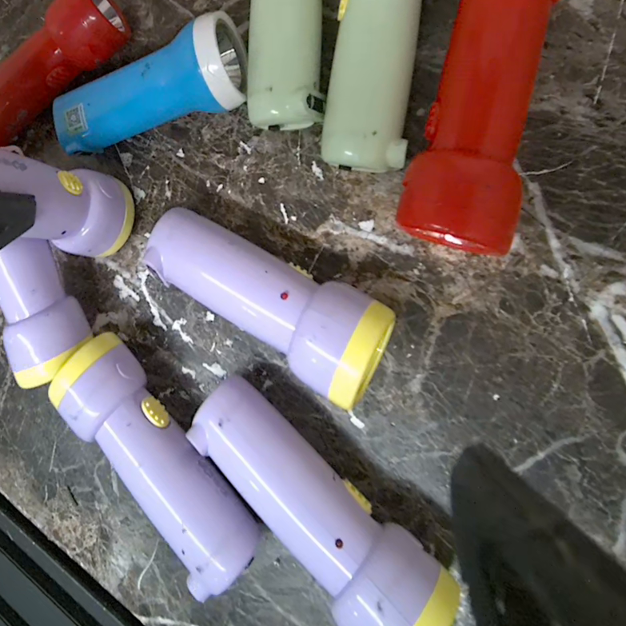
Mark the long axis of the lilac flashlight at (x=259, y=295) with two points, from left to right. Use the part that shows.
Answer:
(x=155, y=226) and (x=375, y=371)
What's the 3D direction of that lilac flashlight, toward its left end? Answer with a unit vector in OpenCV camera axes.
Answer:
[-0.84, -0.49, 0.24]
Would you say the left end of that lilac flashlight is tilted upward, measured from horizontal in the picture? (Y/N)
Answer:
Y
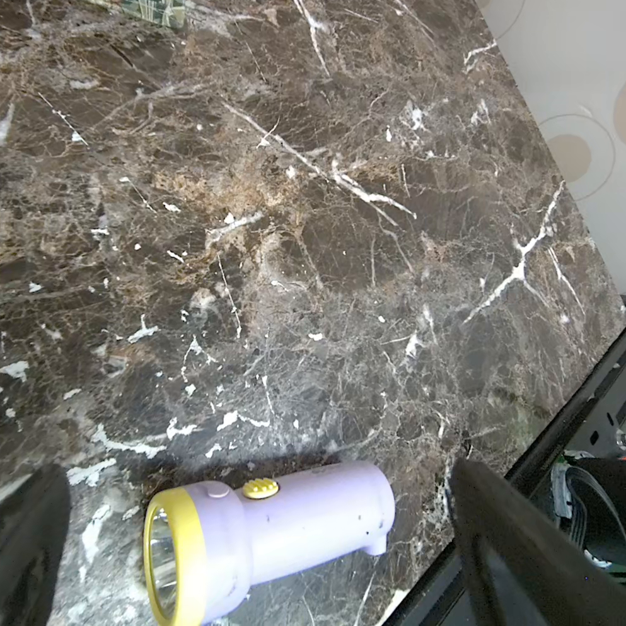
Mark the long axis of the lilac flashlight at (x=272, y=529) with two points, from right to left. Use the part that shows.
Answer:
(x=392, y=492) and (x=144, y=568)
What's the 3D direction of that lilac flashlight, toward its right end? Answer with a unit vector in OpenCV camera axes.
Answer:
[0.75, 0.02, 0.66]
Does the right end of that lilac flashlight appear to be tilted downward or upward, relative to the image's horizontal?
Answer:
upward
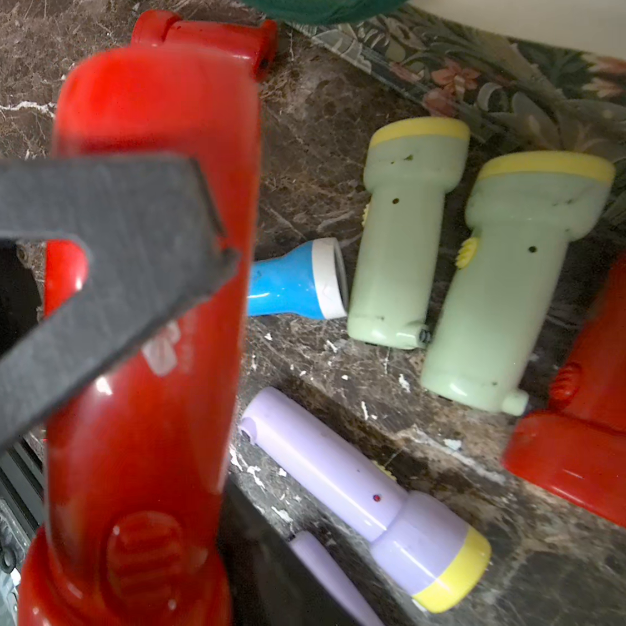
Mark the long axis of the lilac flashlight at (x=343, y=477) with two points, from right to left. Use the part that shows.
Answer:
(x=474, y=586) and (x=251, y=401)
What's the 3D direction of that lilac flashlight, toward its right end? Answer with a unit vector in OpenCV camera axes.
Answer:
[0.83, 0.52, -0.22]
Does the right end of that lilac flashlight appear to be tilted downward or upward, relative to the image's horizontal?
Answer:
downward
